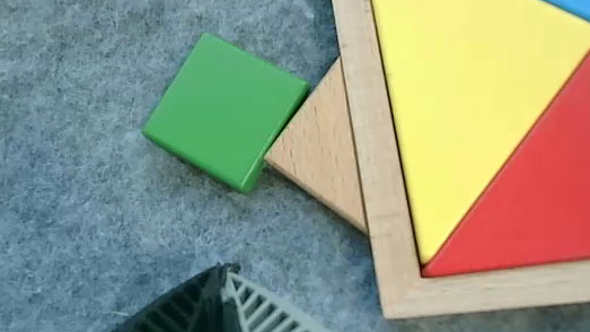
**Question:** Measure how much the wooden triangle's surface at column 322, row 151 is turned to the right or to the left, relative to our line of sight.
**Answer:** left by 3°

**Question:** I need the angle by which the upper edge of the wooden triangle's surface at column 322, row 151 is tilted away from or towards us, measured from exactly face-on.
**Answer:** away by 15°

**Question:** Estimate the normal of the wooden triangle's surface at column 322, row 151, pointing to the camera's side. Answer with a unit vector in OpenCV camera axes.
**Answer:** [-0.10, -0.24, -0.97]

